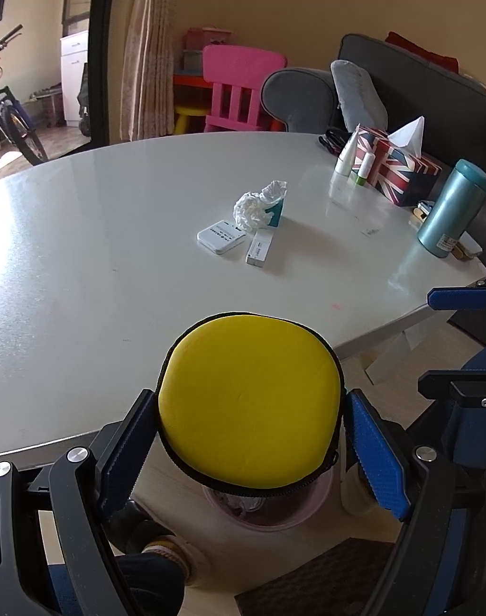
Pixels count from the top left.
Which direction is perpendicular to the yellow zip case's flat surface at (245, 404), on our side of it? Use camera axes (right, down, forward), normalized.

x=0.01, y=-0.52, z=-0.85

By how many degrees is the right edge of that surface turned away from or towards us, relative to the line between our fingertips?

Away by 1°.

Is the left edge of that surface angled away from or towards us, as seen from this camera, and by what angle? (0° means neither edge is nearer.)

Towards by 1°.

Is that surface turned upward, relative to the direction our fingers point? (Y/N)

Y

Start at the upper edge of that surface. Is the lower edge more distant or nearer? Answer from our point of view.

Nearer.

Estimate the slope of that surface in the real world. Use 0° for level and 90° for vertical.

9°.

